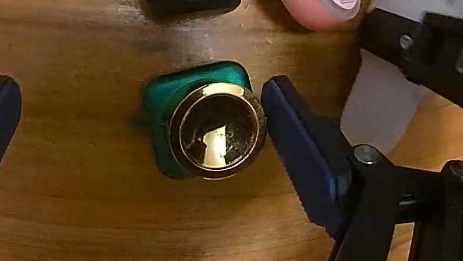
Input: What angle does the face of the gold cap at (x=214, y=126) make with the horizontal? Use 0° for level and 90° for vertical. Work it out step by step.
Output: Normal (right, down, forward): [0.20, 0.14, -0.97]
Up: [0.31, 0.19, -0.93]
Result: 7°
